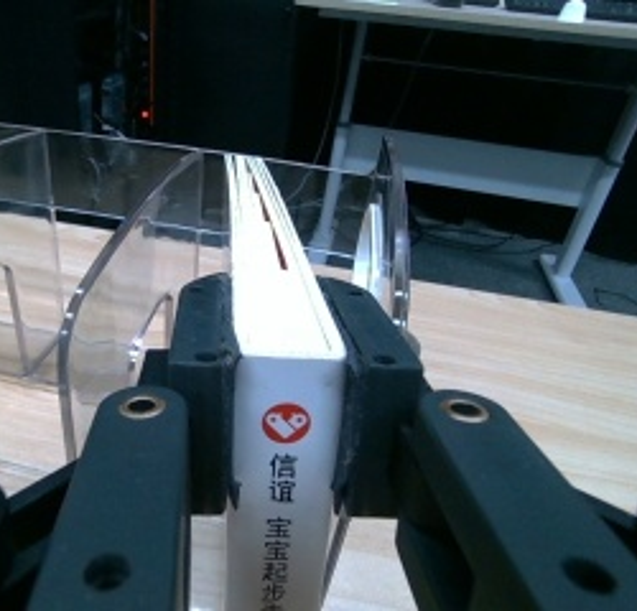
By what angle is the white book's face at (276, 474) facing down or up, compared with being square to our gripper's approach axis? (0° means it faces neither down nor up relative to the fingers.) 3° down
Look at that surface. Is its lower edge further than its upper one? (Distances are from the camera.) Yes
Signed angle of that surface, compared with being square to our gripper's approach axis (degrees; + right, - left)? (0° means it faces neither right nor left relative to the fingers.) 0
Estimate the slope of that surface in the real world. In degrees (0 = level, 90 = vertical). 77°
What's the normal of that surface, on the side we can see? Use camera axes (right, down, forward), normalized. (0.16, 0.35, -0.92)
